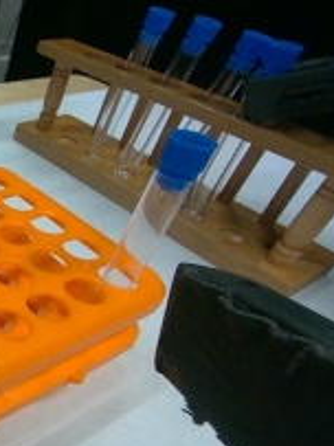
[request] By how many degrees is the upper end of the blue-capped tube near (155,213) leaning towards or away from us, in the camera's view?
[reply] 31° towards us
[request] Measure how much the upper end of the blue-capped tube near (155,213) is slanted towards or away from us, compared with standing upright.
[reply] 4° towards us
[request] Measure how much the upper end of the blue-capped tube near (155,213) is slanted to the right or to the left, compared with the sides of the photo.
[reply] 28° to the right
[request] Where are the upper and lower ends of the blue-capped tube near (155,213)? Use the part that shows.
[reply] (198,132) and (116,287)
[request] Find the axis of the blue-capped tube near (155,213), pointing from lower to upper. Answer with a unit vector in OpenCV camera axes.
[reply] (0.37, -0.77, -0.52)
